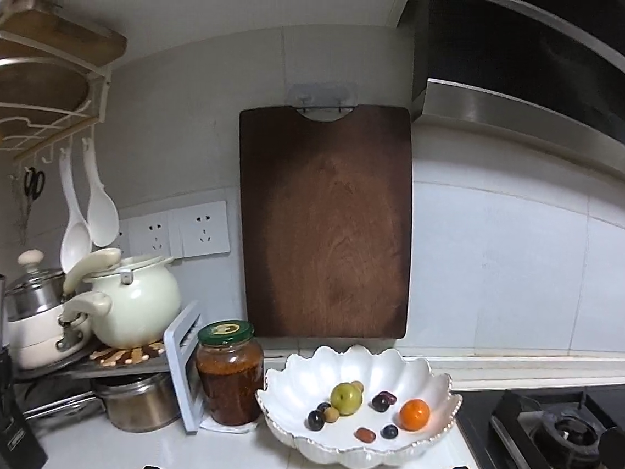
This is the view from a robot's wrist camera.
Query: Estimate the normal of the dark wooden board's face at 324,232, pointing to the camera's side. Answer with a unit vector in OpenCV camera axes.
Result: (-0.05, 0.05, -1.00)
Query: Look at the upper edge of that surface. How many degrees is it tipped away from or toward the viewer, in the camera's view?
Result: 3° toward
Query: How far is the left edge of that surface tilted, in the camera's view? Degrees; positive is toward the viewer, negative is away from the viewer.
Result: -1
